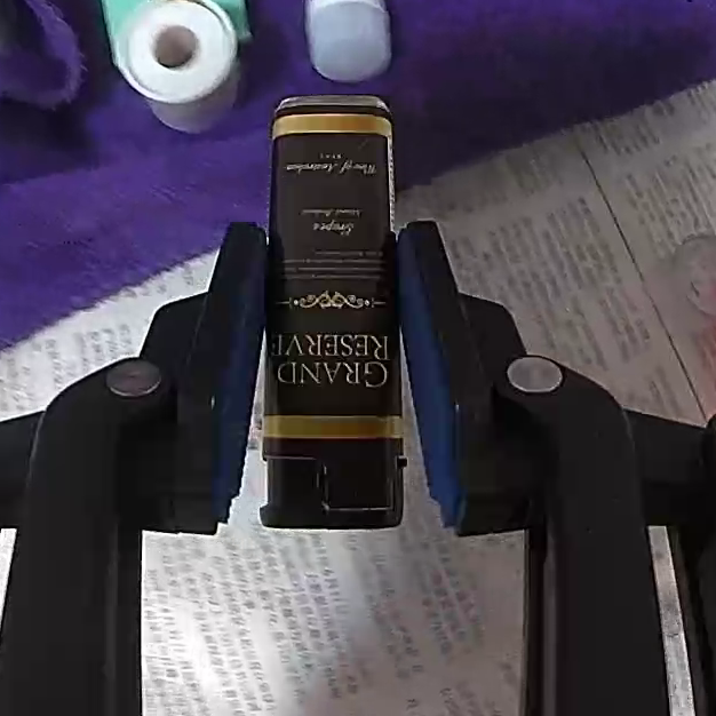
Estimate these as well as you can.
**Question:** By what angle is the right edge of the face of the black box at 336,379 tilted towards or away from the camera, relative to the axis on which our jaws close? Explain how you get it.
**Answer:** Normal (right, down, forward): (0.04, -0.07, -1.00)
Line between the fingertips: (1.00, -0.01, 0.05)
Result: towards by 1 degree

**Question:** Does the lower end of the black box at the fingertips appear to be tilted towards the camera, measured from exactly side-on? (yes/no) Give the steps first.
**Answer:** Ends: lower 333,529; upper 332,95
Axis, upper to lower (right, down, forward): (0.01, 1.00, -0.09)
Result: yes

